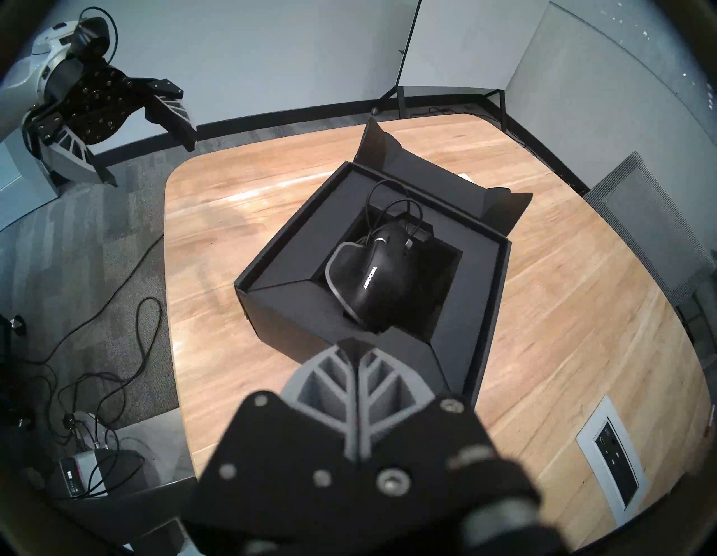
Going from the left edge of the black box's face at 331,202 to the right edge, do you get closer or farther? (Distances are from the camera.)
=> Farther
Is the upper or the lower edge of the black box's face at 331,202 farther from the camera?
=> Upper
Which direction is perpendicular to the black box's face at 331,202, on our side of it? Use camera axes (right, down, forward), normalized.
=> (0.18, -0.49, -0.85)
